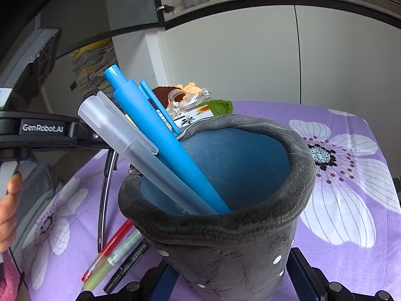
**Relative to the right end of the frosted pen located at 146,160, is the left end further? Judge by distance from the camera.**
No

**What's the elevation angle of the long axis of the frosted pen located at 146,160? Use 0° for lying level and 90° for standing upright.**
65°

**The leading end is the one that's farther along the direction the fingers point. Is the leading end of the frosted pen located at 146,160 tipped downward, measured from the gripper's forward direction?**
Yes

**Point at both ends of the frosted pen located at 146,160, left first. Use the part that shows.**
87,98 and 210,220

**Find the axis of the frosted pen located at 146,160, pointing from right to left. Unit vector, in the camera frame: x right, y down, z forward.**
[-0.62, -0.72, -0.30]

